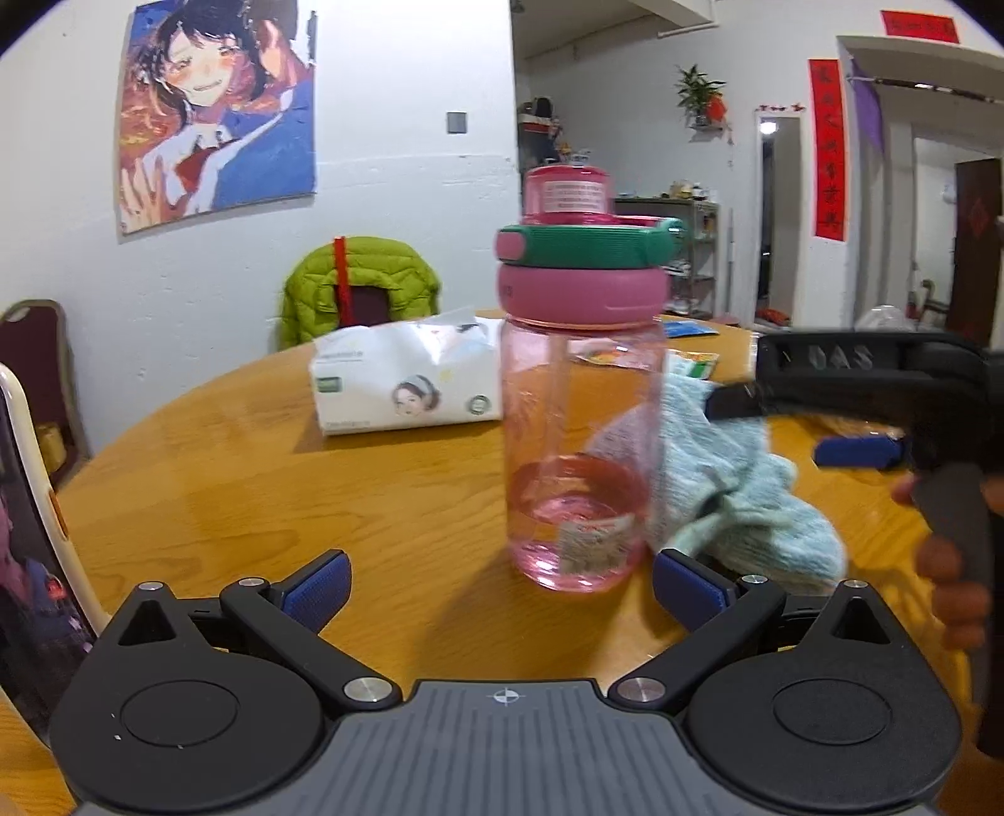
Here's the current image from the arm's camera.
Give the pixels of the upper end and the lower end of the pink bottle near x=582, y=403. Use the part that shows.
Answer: x=584, y=216 and x=571, y=591
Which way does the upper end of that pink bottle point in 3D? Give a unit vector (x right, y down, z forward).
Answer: [-0.03, -0.93, -0.35]
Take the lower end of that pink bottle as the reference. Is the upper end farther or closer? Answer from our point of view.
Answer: Closer
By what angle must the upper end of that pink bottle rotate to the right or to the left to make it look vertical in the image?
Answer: Turn it to the left by 2°
